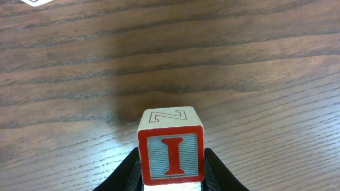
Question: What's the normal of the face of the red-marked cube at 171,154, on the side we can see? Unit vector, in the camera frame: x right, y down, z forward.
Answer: (0.03, 0.12, -0.99)

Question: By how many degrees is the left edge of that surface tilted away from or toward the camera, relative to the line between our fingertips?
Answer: 2° toward.

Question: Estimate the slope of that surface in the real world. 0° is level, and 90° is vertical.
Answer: 4°.

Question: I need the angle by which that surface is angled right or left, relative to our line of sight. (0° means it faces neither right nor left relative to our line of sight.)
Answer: 2° right.

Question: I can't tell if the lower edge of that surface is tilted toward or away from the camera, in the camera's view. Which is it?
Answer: Away.

